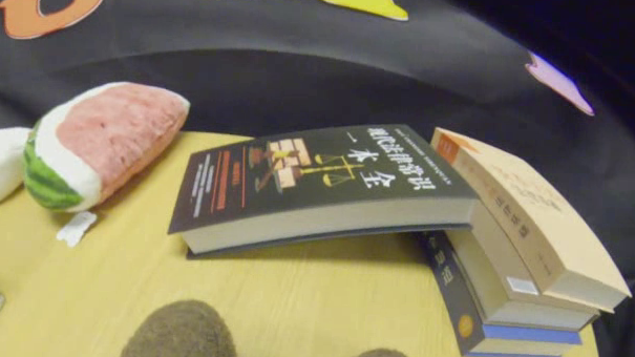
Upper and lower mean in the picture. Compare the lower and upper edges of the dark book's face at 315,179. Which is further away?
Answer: upper
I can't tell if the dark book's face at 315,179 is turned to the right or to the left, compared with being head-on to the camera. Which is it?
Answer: left
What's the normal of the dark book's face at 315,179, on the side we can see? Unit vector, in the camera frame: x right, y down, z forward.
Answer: x=-0.16, y=-0.81, z=-0.56
